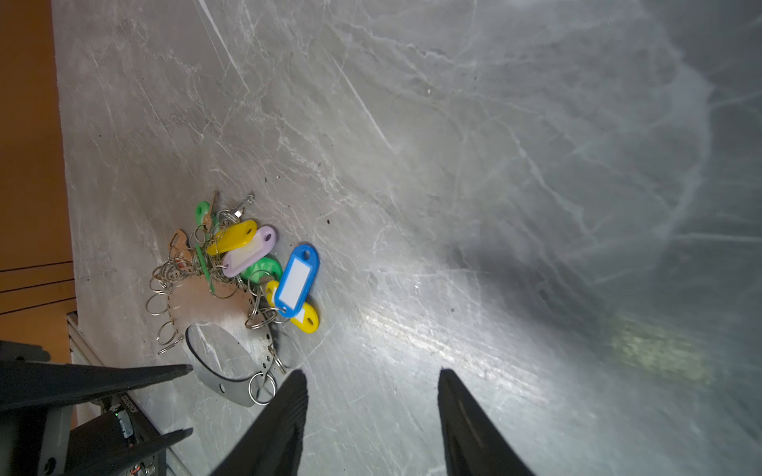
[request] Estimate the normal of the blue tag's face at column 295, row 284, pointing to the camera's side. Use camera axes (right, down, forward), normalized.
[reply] [-0.35, -0.01, -0.94]
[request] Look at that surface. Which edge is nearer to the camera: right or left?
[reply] right
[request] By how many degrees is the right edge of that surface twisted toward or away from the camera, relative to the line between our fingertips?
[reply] 23 degrees toward
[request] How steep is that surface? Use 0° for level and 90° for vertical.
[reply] 11 degrees
